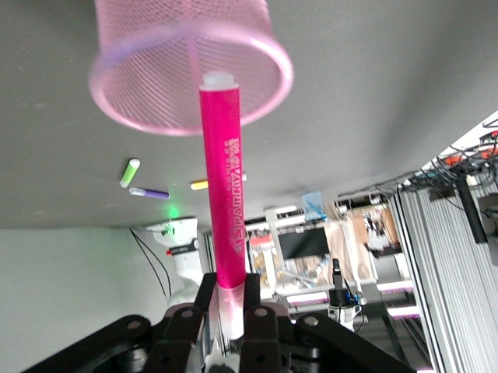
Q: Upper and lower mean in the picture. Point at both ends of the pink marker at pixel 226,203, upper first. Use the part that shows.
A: 217,71 and 235,338
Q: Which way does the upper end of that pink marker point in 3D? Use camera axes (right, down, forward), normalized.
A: x=-0.02, y=-0.90, z=-0.43
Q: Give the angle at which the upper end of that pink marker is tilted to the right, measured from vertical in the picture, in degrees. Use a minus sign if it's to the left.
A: -4
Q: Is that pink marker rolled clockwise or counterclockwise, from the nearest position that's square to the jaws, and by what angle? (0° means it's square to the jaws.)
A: 0 degrees
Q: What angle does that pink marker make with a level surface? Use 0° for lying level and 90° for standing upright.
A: 52 degrees
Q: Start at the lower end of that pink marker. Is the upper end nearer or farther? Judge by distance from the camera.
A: Nearer
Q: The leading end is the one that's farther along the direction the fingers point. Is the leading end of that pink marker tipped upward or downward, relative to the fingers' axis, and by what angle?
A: 69 degrees downward
